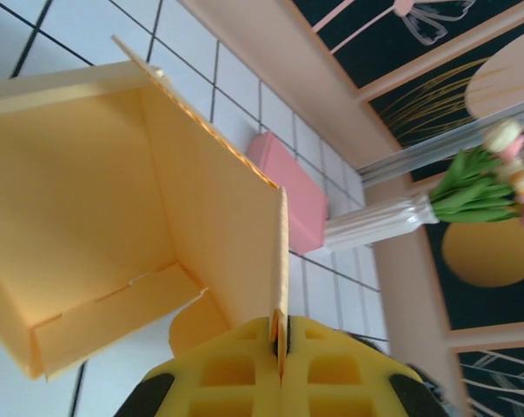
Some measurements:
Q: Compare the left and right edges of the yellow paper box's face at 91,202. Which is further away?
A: Right
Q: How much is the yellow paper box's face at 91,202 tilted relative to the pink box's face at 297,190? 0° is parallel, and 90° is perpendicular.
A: 50°
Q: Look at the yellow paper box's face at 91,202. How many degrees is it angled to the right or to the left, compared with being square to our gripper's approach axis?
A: 38° right
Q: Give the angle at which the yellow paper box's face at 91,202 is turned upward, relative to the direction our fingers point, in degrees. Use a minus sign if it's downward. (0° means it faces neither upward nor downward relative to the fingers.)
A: -15
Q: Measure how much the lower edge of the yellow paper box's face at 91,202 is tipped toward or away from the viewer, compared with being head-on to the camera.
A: 32° away
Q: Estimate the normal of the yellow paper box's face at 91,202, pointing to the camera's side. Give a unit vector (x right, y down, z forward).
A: [0.58, 0.52, -0.63]
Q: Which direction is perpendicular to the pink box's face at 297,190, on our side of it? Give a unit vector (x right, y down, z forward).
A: [0.76, -0.31, -0.58]
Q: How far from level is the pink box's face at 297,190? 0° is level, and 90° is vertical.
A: 1°
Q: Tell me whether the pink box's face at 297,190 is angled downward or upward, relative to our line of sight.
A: Up
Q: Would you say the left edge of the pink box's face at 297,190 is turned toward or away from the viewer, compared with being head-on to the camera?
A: Toward
